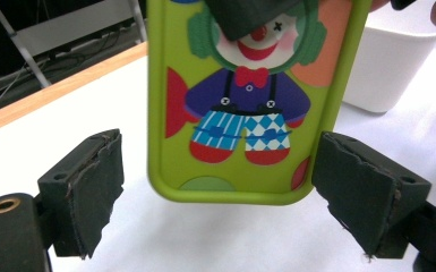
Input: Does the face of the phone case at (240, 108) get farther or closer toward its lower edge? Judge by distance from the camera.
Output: farther
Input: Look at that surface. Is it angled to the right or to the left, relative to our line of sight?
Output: to the right
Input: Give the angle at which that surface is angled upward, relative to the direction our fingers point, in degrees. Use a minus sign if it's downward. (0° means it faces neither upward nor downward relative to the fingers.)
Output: -4
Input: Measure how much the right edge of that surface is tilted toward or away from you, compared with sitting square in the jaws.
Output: 4° away from me
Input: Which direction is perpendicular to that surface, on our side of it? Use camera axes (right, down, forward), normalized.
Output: x=0.15, y=0.37, z=-0.92
